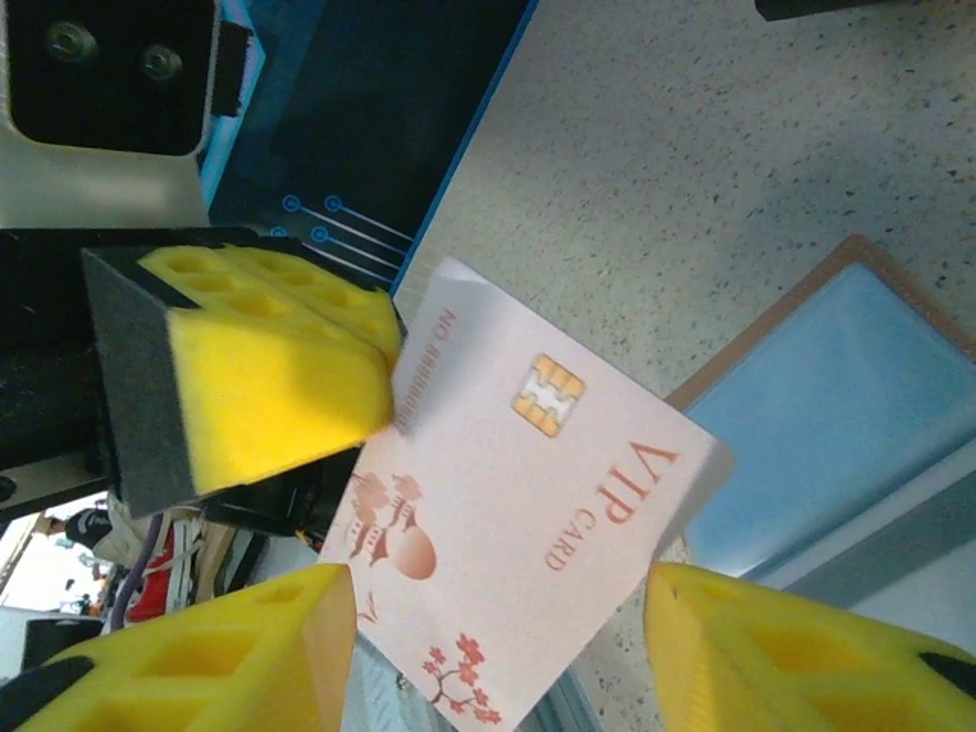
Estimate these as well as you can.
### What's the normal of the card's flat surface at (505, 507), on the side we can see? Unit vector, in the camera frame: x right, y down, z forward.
x=-0.53, y=0.18, z=-0.83

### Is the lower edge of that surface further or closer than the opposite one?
further

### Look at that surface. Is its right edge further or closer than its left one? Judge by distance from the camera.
closer

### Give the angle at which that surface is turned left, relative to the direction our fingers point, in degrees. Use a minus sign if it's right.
32

